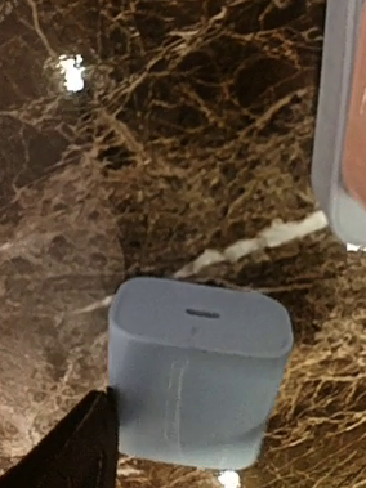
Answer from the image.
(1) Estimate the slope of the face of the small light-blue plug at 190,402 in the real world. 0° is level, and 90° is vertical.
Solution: 2°
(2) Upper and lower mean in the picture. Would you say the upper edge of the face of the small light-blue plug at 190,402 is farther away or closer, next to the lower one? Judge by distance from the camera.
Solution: Closer
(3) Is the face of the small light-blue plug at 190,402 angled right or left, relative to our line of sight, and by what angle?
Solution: 5° left
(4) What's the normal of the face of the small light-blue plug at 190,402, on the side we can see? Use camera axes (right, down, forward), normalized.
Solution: (-0.09, 0.37, -0.92)
